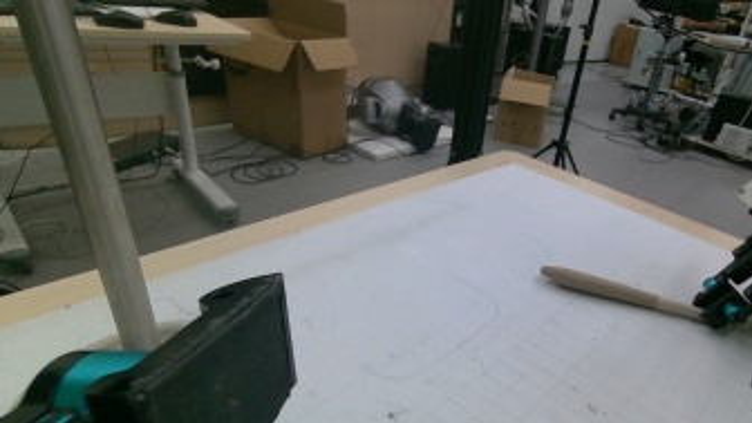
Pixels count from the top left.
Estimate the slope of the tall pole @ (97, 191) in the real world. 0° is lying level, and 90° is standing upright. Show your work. Ends: lower (144, 350); upper (37, 0)
Axis, upper to lower (right, down, forward): (-0.04, 0.90, 0.44)
Up: (0.04, -0.90, -0.44)
Result: 89°
